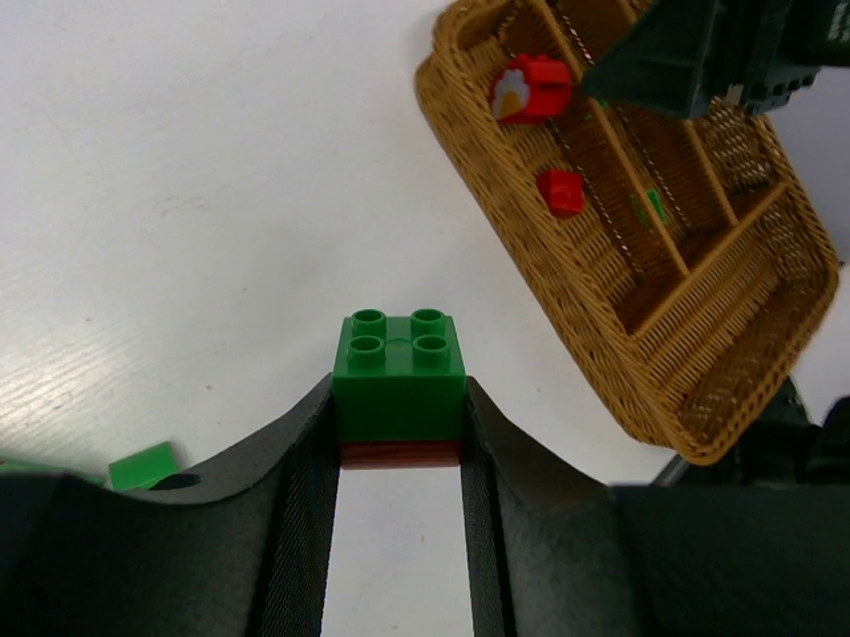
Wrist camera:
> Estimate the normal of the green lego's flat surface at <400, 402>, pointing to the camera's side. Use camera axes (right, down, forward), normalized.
x=0.01, y=0.44, z=-0.90
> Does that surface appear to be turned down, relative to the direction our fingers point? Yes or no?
no
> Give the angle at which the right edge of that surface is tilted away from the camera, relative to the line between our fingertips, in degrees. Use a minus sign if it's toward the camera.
1
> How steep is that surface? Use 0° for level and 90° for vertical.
39 degrees
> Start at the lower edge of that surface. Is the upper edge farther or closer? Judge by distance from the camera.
closer
